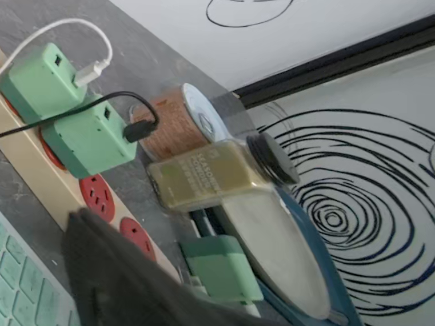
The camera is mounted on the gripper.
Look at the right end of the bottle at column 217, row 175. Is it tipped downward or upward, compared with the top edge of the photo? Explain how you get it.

Ends: right column 286, row 154; left column 156, row 192
Result: up

